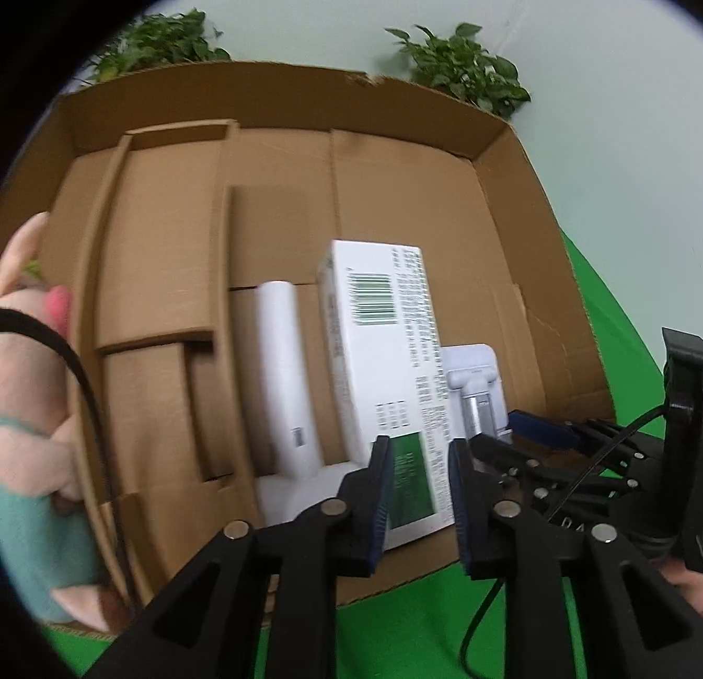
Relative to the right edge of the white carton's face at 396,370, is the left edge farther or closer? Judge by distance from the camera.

Closer

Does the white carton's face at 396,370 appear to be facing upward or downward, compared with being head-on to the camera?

Up

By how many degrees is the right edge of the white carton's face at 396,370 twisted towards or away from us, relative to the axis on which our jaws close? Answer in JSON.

{"direction": "away", "degrees": 29}

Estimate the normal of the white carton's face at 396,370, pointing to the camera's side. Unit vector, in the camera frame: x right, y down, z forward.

[0.31, -0.31, -0.90]

